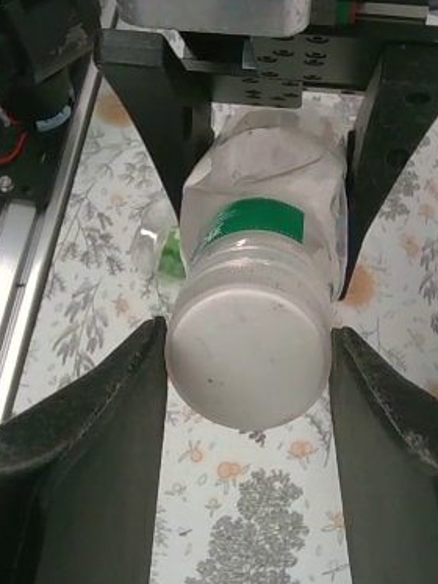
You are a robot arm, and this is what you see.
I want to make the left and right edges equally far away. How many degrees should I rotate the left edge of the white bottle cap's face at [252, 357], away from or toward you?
turn it 4° toward me
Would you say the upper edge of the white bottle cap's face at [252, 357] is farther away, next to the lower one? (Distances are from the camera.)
no
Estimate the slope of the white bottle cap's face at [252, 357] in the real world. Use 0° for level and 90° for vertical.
50°
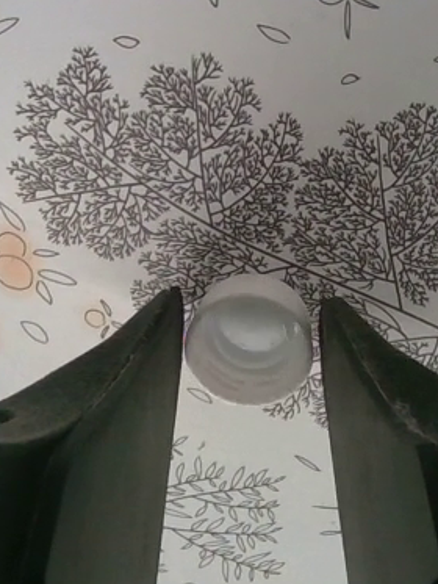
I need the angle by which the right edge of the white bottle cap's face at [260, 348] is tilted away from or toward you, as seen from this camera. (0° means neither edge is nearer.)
3° toward me
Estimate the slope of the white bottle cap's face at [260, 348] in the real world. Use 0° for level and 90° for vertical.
5°
